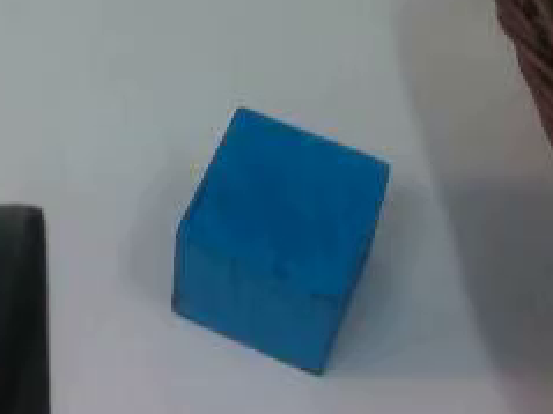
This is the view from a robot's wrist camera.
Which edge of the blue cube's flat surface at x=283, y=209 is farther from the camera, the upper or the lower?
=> Upper
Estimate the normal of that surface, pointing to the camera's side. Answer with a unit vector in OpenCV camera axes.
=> (0.08, -0.52, -0.85)
